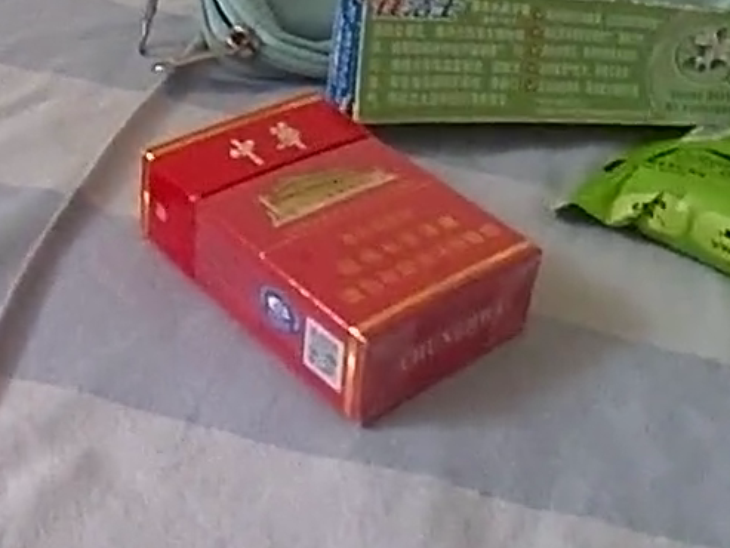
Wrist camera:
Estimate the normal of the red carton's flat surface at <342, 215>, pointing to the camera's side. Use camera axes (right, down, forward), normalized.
(0.09, -0.81, -0.58)
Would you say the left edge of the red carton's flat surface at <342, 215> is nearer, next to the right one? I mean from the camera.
Yes
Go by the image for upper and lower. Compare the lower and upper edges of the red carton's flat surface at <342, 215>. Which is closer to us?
Lower
